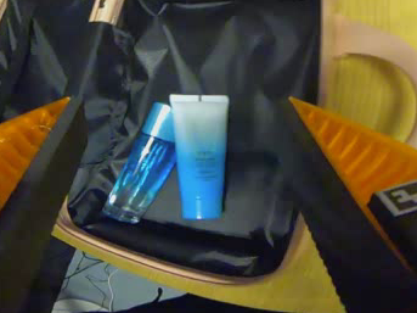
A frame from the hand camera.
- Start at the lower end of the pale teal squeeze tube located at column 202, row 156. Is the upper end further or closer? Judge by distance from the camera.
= closer
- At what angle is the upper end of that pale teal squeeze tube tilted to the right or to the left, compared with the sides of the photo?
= 1° to the left
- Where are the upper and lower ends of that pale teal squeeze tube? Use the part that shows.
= column 200, row 93 and column 203, row 219
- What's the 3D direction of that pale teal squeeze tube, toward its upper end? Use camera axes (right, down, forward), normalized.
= (-0.03, -0.97, -0.25)
